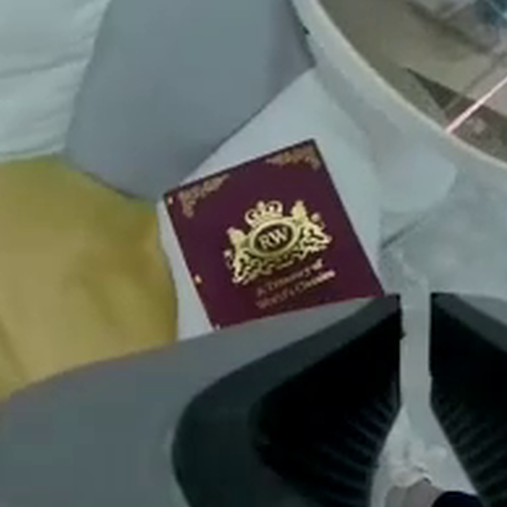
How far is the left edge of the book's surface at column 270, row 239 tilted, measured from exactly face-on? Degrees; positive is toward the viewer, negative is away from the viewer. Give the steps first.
Normal (right, down, forward): [-0.05, 0.01, -1.00]
Result: -1

